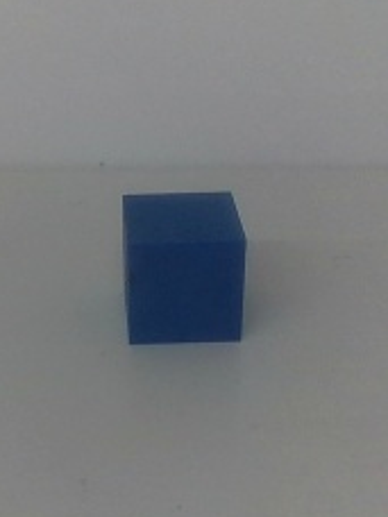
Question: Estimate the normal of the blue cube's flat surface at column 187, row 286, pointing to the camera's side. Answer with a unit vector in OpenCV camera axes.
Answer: x=0.05, y=0.59, z=-0.80

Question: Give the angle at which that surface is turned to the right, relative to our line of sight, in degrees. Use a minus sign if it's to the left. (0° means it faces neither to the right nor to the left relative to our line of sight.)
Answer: 3

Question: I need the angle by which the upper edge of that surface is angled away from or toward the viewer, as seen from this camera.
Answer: 38° toward

